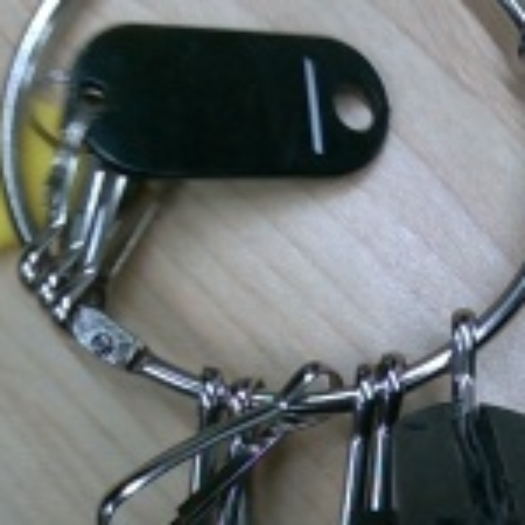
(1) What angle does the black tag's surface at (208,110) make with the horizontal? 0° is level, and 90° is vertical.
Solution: 11°
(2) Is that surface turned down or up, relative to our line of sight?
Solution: up
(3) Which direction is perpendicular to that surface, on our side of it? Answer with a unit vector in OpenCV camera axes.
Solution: [0.05, -0.16, -0.99]
